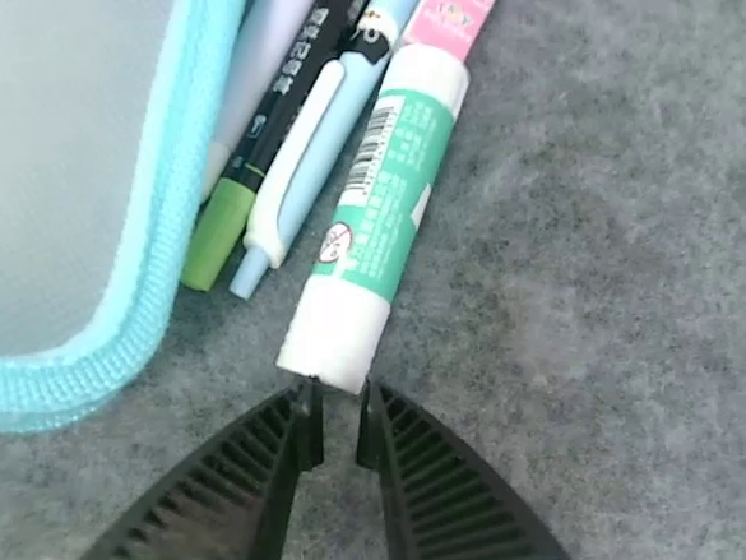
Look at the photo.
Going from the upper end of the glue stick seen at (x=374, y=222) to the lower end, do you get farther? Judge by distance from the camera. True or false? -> False.
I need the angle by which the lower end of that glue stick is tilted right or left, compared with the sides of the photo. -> 20° left.
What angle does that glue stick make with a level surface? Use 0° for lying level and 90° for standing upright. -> 3°.
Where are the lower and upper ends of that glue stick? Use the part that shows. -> (x=316, y=381) and (x=438, y=47)
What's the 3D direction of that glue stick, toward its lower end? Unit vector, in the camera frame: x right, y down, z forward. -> (-0.34, 0.93, -0.17)
